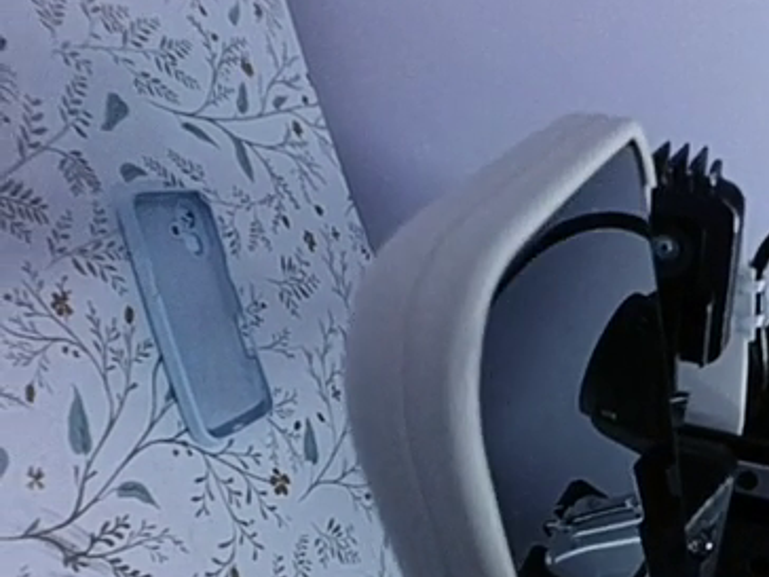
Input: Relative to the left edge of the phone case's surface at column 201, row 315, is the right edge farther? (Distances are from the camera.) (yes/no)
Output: Yes
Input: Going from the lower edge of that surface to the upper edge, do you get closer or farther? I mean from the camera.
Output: Farther
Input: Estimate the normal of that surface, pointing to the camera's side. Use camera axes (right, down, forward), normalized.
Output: [0.84, -0.33, -0.43]
